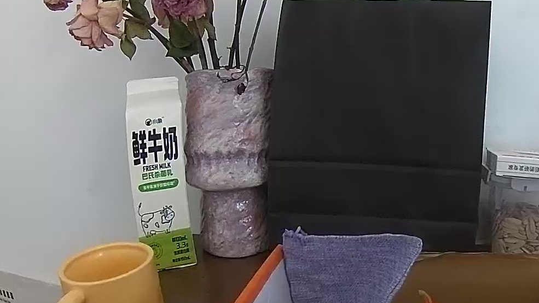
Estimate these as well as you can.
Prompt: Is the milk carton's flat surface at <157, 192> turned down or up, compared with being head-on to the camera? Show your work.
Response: Normal (right, down, forward): [0.31, 0.09, -0.95]
Result: Down.

